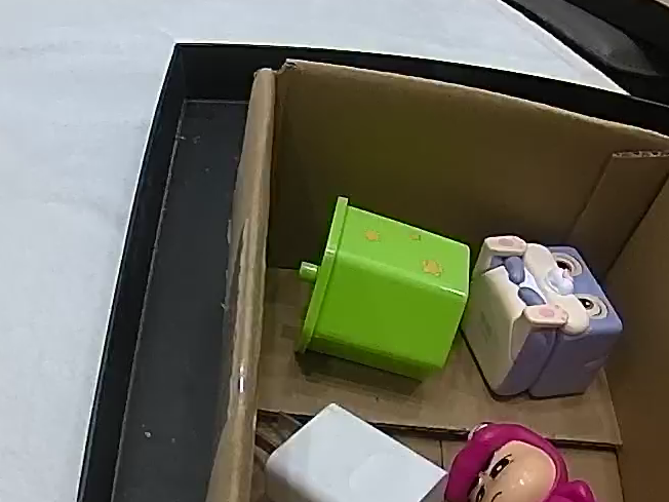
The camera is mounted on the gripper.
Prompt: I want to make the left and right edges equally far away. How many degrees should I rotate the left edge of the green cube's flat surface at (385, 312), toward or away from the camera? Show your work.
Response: Normal (right, down, forward): x=0.00, y=0.24, z=-0.97
Result: turn it 3° away from the camera

